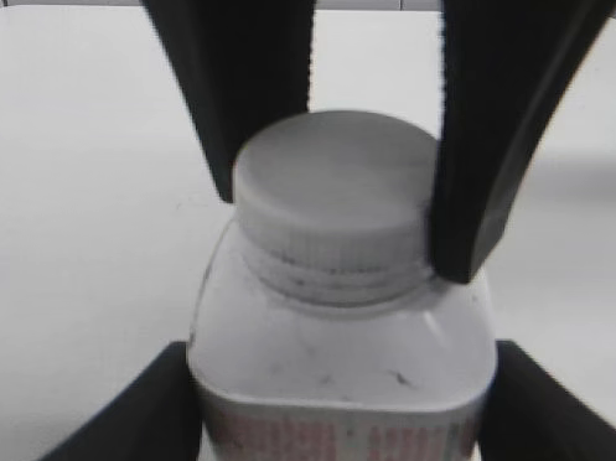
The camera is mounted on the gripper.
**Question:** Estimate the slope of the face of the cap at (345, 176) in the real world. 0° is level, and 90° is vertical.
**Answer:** 12 deg

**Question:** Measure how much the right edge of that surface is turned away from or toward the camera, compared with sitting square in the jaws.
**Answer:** 1 deg away

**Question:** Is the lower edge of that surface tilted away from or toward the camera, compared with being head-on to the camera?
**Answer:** toward

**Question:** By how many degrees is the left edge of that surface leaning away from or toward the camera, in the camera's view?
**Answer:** 4 deg toward

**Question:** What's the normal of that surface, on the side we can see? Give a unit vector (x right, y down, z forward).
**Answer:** x=0.00, y=-0.66, z=-0.75

